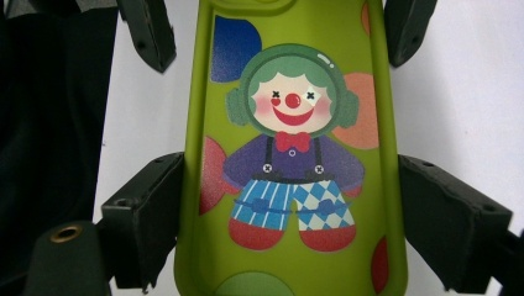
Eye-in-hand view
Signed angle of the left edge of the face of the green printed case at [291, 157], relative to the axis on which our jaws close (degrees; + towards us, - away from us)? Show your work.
Normal (right, down, forward): (0.01, -0.25, -0.97)
Line between the fingertips: (1.00, 0.01, 0.01)
Result: 0

